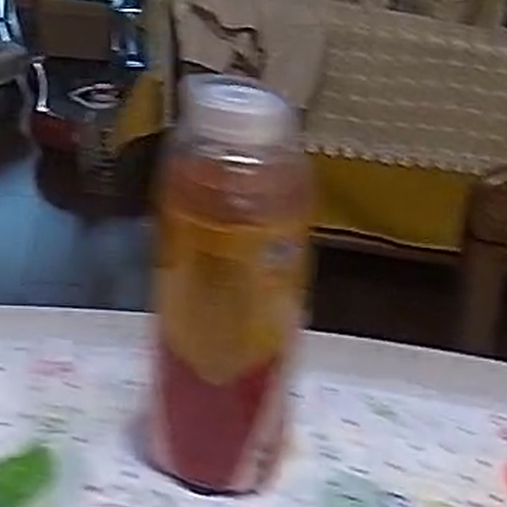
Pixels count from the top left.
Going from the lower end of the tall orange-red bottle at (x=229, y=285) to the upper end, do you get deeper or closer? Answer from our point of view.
closer

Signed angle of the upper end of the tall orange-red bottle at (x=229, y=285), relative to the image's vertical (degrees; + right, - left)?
5

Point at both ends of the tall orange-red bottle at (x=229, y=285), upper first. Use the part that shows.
(x=241, y=79) and (x=206, y=492)

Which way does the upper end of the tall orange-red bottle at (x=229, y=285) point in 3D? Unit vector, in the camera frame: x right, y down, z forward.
x=0.12, y=-0.94, z=-0.32

